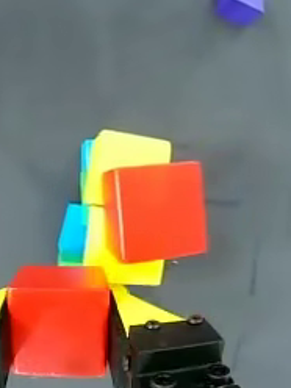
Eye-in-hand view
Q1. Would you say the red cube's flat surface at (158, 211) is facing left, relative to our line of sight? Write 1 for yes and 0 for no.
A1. 0

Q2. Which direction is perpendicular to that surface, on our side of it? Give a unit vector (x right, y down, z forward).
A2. x=0.27, y=-0.01, z=-0.96

